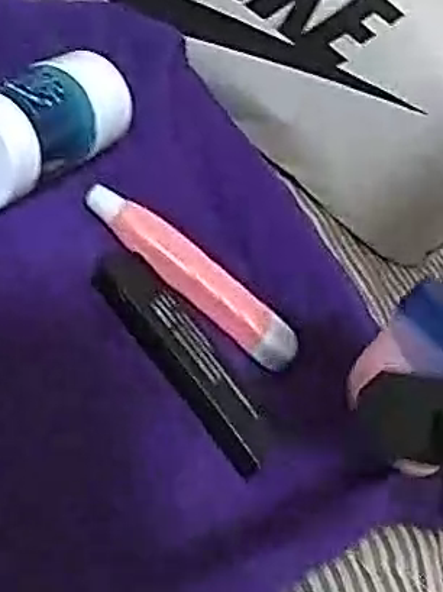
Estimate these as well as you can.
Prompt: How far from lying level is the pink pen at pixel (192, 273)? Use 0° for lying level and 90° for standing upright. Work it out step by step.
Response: Ends: right (292, 362); left (88, 189)
Axis, left to right (right, down, forward): [0.78, 0.62, 0.11]
Up: [0.56, -0.58, -0.60]
Result: 1 deg.

